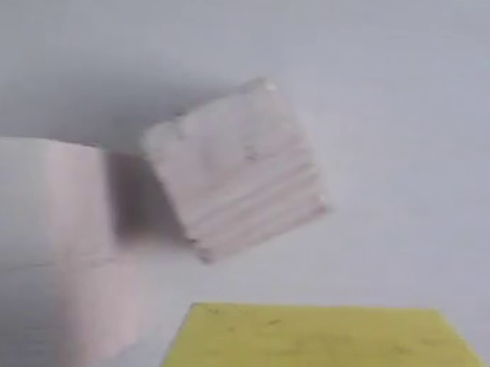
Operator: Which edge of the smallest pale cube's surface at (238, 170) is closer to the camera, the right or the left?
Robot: the right edge
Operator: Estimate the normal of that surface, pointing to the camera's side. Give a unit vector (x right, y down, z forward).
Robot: x=-0.18, y=0.00, z=-0.98
